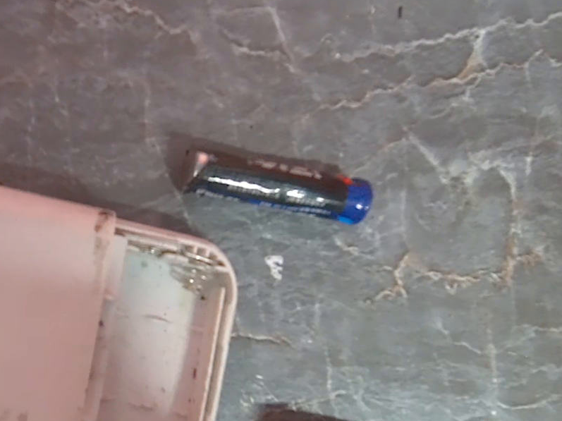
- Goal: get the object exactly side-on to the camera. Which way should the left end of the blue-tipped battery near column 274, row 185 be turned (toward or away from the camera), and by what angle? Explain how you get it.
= Ends: left column 185, row 168; right column 371, row 204
Axis, right to left (right, down, forward): x=-0.88, y=-0.19, z=-0.43
Result: Turn it away from the camera by 25°.
